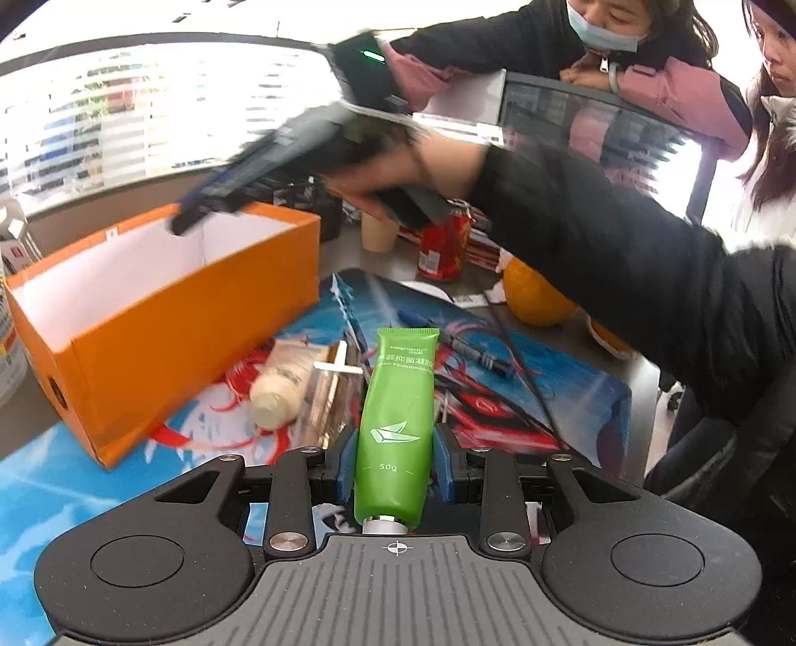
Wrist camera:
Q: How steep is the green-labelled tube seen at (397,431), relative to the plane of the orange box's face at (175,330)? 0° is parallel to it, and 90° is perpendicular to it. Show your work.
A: Ends: upper (408,325); lower (386,535)
Axis, lower to upper (right, down, forward): (0.09, -0.63, 0.77)
Other normal: (0.91, 0.31, -0.26)
Result: 18°
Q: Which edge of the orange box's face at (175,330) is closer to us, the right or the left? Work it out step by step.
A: Normal (right, down, forward): (0.91, 0.31, -0.26)
Result: left
